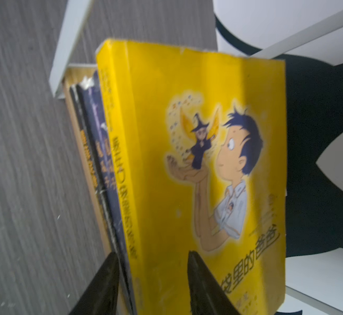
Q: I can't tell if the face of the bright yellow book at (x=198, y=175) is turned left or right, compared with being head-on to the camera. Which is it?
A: right
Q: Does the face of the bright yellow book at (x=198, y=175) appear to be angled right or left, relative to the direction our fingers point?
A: right
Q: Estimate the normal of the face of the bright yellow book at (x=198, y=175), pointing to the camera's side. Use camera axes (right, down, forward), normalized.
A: (0.58, 0.06, -0.81)
